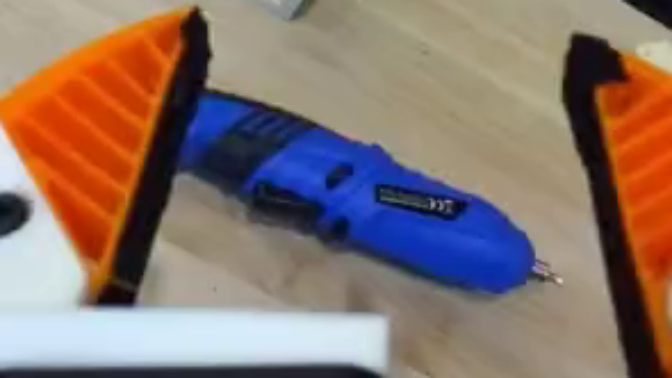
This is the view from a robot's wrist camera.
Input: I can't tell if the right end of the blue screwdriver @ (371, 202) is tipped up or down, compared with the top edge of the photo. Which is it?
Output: down
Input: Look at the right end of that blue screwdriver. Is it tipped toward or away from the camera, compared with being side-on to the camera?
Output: away
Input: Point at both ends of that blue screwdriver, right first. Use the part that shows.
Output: (561, 282) and (188, 126)
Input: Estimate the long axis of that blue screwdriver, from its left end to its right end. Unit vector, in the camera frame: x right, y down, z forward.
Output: [0.91, 0.38, 0.17]
